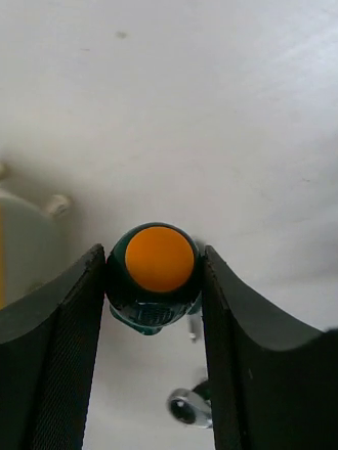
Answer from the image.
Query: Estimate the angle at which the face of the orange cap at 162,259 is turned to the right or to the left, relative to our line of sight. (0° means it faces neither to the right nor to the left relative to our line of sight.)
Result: 2 degrees to the right
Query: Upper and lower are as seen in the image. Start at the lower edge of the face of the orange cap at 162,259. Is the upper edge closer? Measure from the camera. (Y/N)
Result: N
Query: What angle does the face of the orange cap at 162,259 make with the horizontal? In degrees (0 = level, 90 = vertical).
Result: 55 degrees
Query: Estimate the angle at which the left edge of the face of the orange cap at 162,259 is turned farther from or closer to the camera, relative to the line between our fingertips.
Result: 3 degrees closer to the camera
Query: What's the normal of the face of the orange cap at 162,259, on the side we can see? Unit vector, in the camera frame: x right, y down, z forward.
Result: (0.06, -0.34, -0.94)
